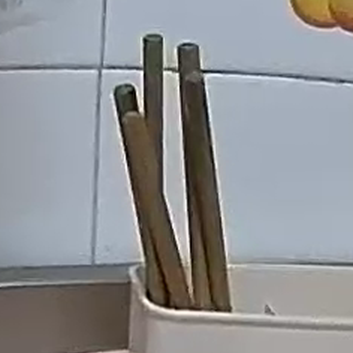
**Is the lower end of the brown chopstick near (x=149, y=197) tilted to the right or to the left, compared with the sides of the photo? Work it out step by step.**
Ends: lower (x=172, y=312); upper (x=124, y=83)
Result: right

